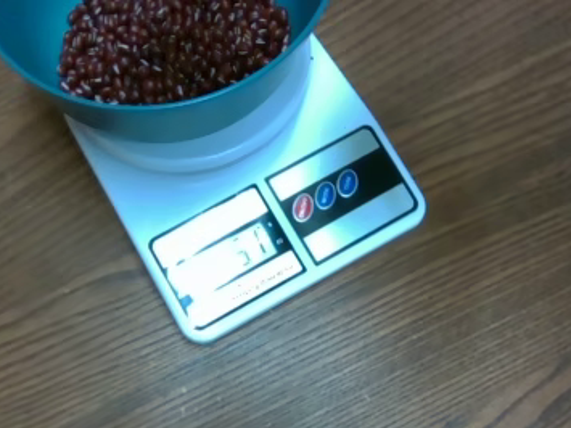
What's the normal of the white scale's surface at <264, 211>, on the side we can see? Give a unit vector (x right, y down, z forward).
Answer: (0.14, -0.29, -0.95)
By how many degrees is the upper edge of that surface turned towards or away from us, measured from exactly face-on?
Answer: 17 deg away from us
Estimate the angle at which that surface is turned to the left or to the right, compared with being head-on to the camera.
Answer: 6 deg to the right
